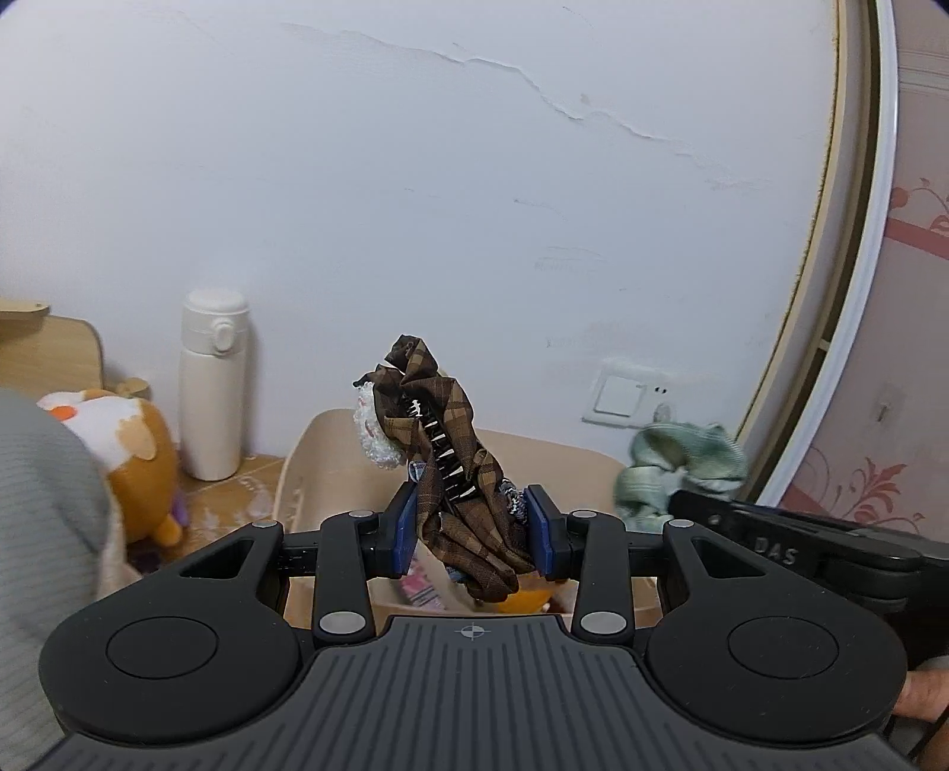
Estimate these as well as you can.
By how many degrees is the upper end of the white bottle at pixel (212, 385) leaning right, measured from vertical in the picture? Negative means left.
2
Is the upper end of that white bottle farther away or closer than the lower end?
Closer.
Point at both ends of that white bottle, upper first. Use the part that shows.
(220, 289) and (212, 481)
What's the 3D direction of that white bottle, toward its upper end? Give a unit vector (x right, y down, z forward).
[0.29, -0.89, -0.36]
